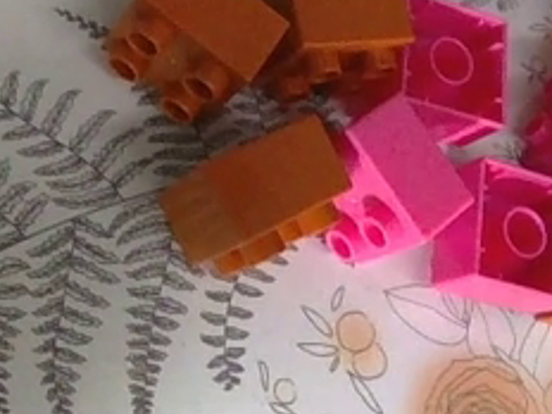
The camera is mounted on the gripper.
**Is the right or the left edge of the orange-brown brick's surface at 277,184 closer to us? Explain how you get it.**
Normal (right, down, forward): (0.38, -0.25, -0.89)
Result: Left.

